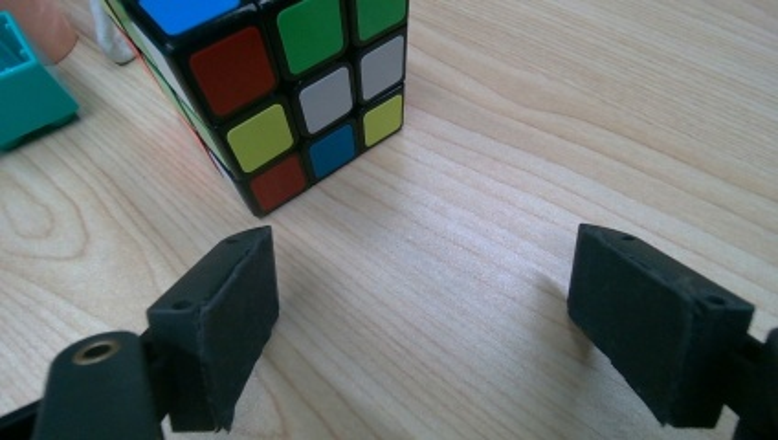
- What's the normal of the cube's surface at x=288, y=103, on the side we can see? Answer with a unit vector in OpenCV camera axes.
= [0.65, 0.64, -0.42]
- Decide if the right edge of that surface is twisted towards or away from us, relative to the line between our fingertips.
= Away.
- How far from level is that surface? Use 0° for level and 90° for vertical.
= 87°.
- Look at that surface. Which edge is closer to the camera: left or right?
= Left.
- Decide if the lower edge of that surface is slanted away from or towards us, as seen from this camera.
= Away.
